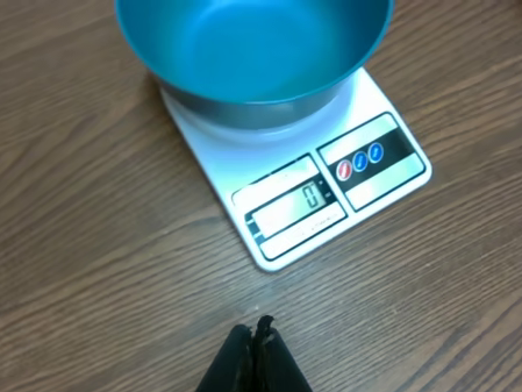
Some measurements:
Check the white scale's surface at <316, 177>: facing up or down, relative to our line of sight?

up

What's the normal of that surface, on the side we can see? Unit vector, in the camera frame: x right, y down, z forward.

[0.06, -0.24, -0.97]

